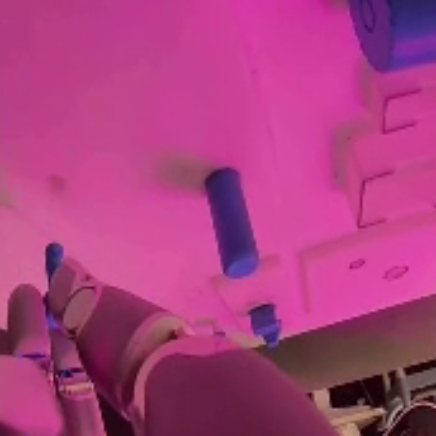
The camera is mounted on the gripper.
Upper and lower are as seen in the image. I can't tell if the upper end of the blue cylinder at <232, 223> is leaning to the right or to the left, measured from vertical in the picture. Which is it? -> Left
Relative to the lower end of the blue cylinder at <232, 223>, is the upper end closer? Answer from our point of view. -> No
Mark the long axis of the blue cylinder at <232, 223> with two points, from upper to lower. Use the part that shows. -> <219, 169> and <244, 276>
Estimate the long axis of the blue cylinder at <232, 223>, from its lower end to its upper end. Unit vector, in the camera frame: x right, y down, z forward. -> (-0.21, -0.78, 0.60)
